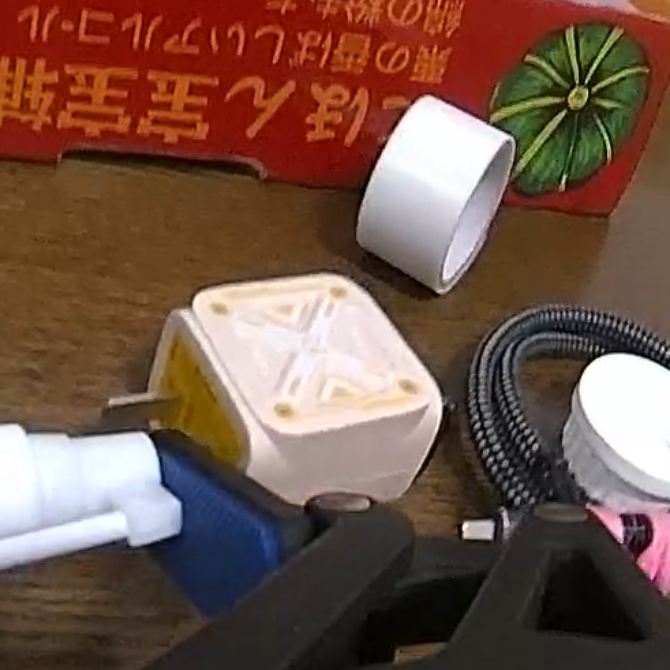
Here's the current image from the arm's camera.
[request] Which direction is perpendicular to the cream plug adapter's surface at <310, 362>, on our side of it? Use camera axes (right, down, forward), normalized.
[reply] (0.29, -0.76, -0.58)
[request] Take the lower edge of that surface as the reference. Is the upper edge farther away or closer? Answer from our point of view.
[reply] Farther away.
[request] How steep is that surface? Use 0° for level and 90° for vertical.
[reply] 1 deg.
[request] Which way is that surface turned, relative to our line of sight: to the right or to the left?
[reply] To the right.
